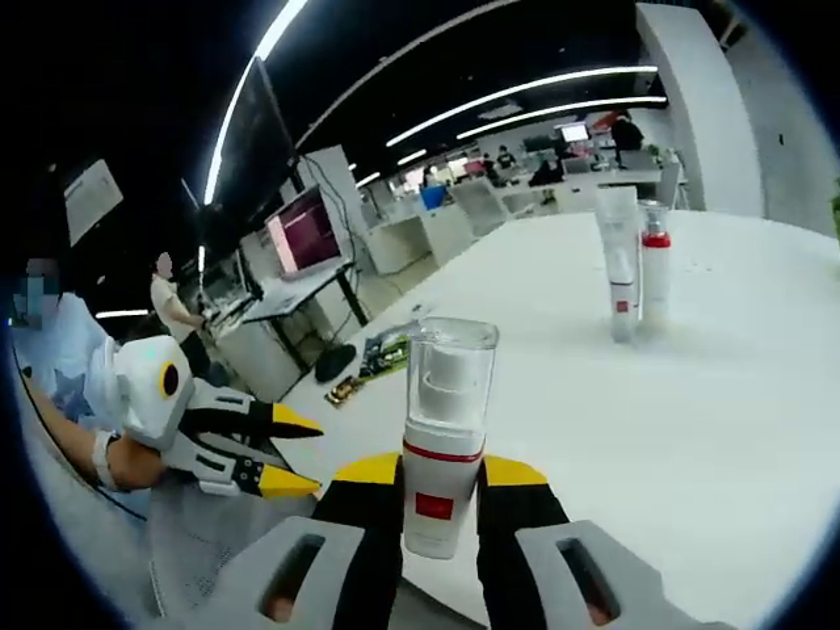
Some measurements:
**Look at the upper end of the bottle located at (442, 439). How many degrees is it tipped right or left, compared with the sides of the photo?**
7 degrees right

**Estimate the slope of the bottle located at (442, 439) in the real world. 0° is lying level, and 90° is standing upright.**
62 degrees

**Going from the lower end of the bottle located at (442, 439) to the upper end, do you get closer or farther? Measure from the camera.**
closer

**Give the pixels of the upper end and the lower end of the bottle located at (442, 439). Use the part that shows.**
(455, 319) and (426, 557)

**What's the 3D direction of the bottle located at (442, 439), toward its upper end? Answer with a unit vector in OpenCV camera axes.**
x=0.08, y=-0.98, z=-0.19

